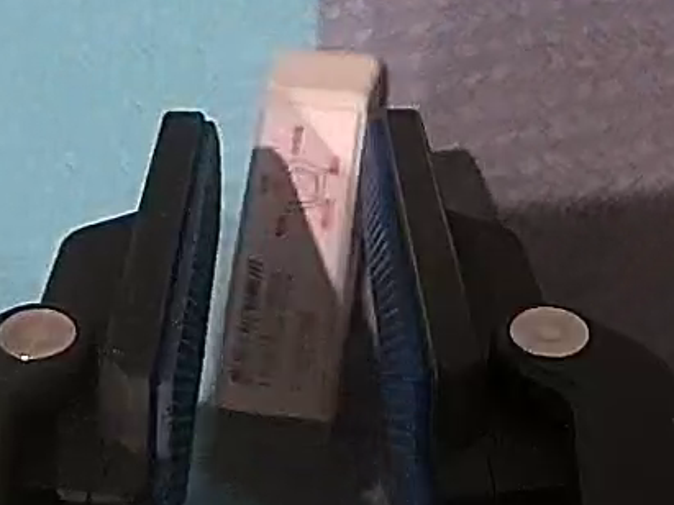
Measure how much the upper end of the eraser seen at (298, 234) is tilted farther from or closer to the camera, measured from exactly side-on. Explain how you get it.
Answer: Ends: upper (325, 49); lower (270, 417)
Axis, lower to upper (right, down, forward): (0.13, -0.98, 0.12)
Result: farther from the camera by 8°
